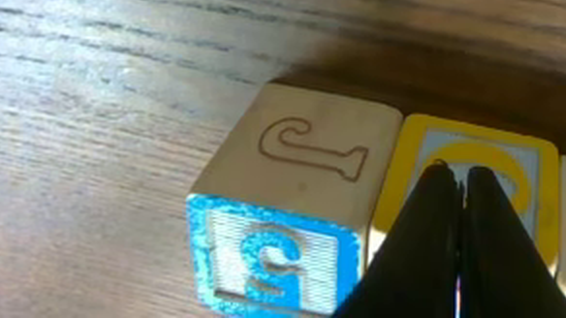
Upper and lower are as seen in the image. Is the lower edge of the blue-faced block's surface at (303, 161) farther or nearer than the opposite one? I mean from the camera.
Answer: Nearer
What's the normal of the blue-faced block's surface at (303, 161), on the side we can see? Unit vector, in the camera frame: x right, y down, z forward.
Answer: [-0.08, -0.68, -0.73]
